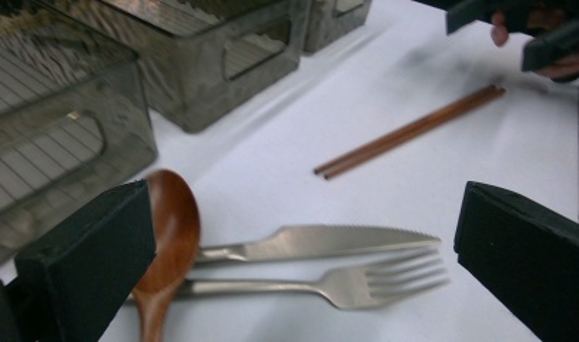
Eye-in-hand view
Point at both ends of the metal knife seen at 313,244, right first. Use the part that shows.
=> 438,232 and 195,254
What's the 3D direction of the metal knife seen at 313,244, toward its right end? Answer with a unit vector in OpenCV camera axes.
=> [0.98, -0.05, 0.20]
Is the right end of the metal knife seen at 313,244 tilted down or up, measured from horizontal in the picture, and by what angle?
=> up by 5 degrees
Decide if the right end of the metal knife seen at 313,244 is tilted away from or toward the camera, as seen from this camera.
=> away from the camera
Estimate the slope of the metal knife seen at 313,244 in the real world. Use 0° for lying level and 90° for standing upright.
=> 1 degree
